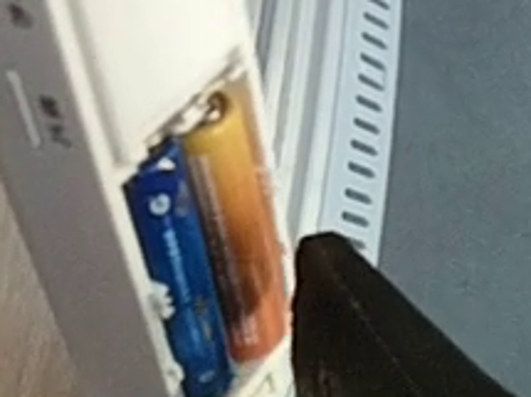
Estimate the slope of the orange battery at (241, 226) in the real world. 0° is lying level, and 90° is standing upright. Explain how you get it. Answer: Ends: upper (209, 95); lower (272, 358)
Axis, lower to upper (right, down, forward): (-0.19, -0.80, -0.57)
Up: (0.63, -0.09, -0.77)
Result: 23 degrees
